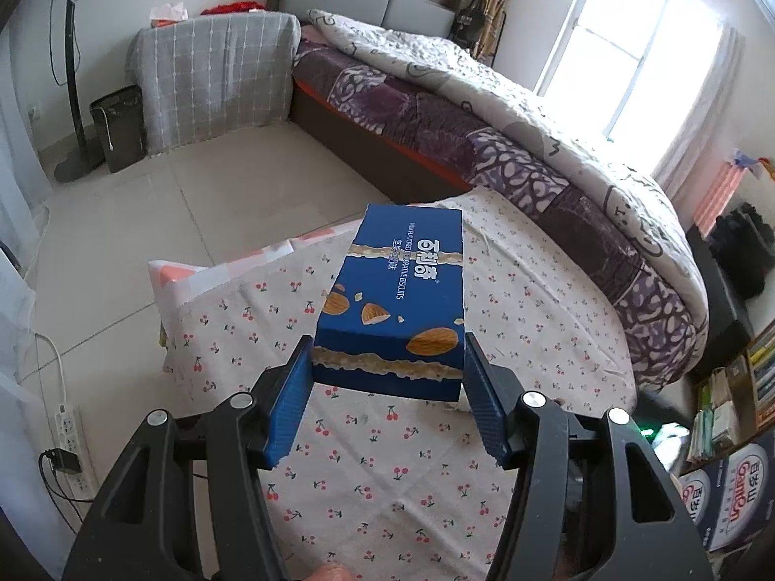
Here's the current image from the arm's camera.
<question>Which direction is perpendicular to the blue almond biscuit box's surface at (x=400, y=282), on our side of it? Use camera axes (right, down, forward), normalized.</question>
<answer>(-0.02, -0.69, -0.72)</answer>
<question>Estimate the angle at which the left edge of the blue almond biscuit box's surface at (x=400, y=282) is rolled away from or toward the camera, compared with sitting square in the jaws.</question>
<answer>2 degrees away from the camera</answer>
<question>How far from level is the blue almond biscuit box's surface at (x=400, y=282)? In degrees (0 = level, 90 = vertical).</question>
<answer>17 degrees</answer>
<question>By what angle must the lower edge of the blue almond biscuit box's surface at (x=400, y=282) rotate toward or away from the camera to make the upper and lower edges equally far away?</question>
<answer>Turn it 45 degrees away from the camera</answer>
